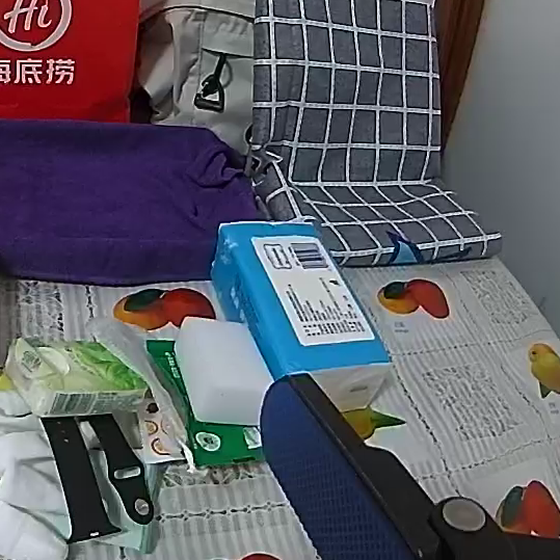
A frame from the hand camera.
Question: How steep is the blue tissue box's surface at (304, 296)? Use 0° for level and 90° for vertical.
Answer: 1 degree

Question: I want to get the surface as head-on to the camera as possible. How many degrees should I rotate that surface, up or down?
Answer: turn it down by 49 degrees

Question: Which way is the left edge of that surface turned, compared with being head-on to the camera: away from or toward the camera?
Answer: toward the camera

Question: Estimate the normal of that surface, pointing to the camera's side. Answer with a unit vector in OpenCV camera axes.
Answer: [0.28, -0.74, -0.61]

